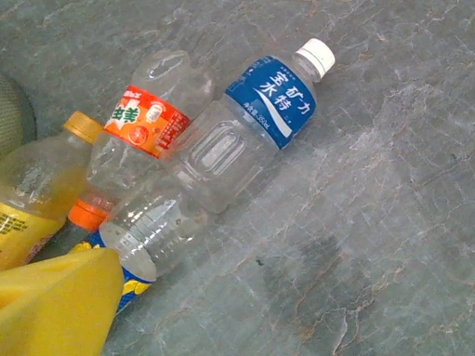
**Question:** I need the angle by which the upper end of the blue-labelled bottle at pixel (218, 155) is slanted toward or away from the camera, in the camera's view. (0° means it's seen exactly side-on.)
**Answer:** toward the camera by 3 degrees

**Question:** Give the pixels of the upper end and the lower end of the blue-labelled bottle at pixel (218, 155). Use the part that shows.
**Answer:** (319, 39) and (98, 292)

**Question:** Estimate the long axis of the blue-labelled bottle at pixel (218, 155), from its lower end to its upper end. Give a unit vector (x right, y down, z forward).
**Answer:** [0.65, -0.76, -0.05]

